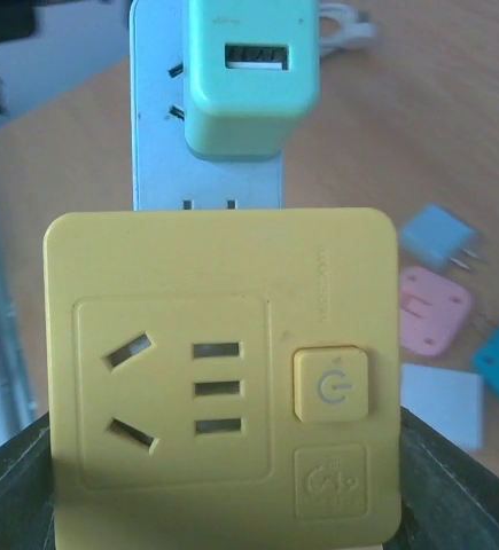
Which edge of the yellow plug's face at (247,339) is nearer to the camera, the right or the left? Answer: The left edge.
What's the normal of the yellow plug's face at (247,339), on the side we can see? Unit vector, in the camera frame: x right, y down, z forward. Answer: [0.16, 0.00, -0.99]
